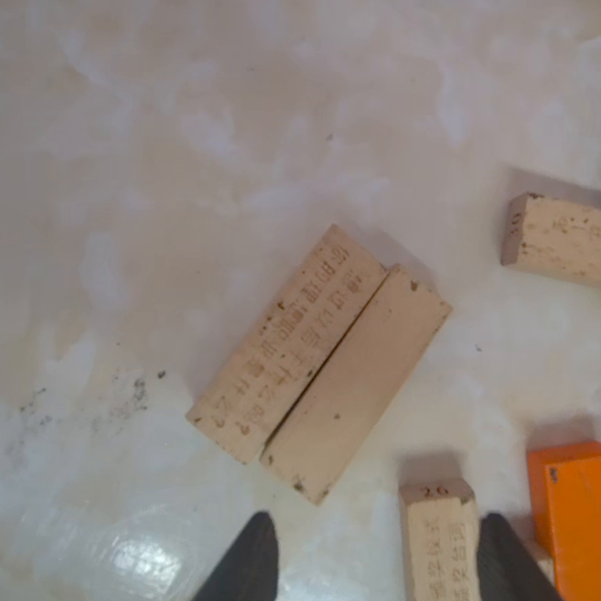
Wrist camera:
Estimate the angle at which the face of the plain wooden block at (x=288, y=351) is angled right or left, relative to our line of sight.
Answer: left by 3 deg
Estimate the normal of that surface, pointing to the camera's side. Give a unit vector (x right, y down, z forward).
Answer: [-0.03, -0.01, -1.00]
